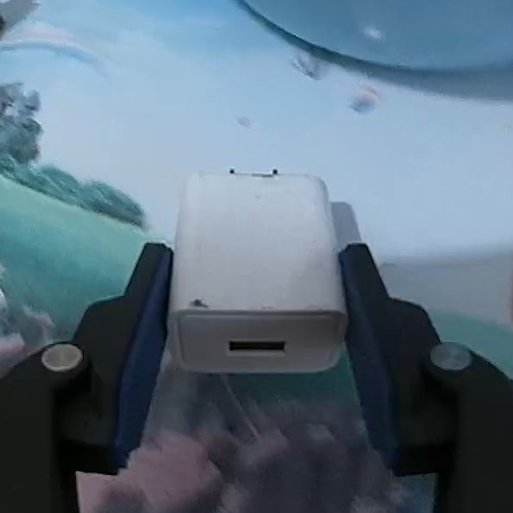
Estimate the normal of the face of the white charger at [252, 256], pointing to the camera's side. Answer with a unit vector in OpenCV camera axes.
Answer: (-0.02, -0.53, -0.85)
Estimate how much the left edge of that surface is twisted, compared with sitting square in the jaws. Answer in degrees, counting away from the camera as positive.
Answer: 2
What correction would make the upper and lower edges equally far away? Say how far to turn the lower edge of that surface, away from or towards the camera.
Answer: turn it away from the camera by 32°
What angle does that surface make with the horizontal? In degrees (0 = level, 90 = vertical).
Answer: 9°
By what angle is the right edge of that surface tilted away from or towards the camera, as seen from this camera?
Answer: towards the camera by 2°
